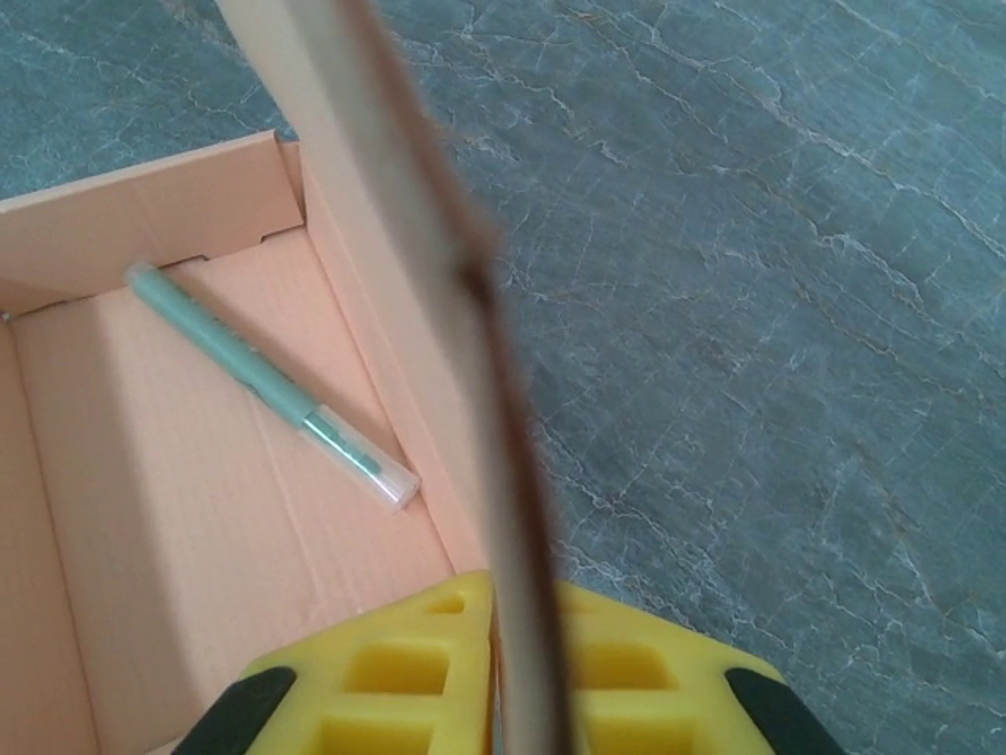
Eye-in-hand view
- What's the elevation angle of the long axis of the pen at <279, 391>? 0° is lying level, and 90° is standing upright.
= 4°
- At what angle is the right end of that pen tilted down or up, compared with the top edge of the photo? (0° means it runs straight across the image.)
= 39° down
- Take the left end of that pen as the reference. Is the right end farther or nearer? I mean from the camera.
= Nearer
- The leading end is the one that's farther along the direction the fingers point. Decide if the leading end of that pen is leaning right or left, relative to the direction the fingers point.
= Left
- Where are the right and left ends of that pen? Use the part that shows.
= <412, 496> and <128, 270>
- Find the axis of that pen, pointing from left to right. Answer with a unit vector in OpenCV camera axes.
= (0.80, 0.58, -0.15)
